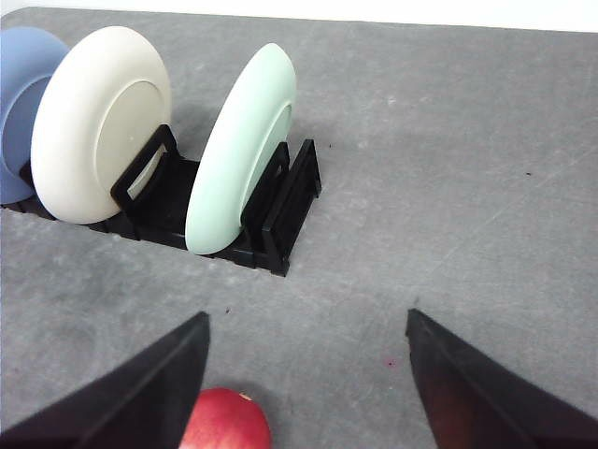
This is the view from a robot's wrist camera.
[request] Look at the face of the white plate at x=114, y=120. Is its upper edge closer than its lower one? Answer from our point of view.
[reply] Yes.
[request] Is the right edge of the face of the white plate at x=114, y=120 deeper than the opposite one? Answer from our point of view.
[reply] Yes.
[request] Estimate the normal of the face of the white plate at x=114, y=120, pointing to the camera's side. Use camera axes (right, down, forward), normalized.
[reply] x=0.94, y=0.31, z=-0.13
